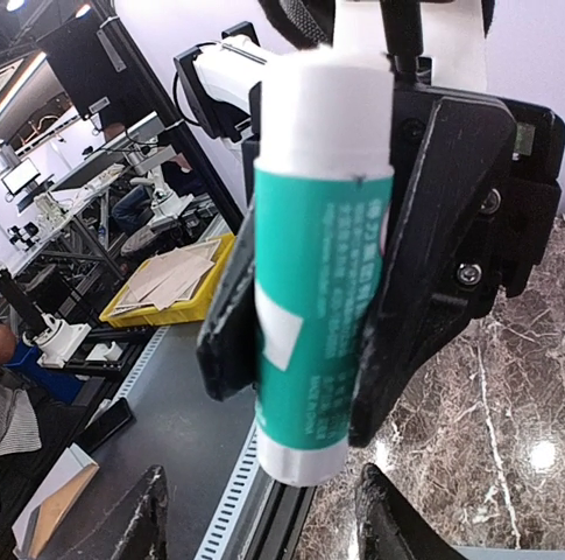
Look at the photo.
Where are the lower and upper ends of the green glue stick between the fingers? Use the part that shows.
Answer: <293, 485> and <331, 49>
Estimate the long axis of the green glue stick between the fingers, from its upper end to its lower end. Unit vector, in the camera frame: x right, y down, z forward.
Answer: [-0.05, 0.91, 0.41]
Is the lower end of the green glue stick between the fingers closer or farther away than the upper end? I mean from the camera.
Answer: Farther away
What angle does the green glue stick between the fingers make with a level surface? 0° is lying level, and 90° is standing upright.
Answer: 59°
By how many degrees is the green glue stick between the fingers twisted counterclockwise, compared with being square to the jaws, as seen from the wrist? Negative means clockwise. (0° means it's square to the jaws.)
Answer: -2
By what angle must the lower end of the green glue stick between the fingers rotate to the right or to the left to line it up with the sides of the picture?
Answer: Turn it right by 5°
